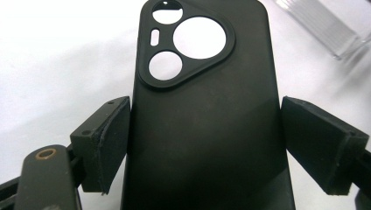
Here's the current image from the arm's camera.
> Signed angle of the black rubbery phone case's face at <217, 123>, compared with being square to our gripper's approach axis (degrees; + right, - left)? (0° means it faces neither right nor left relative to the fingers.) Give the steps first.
Normal (right, down, forward): (0.01, -0.32, -0.95)
Fingers: (0.00, -0.30, 0.95)
Result: 0
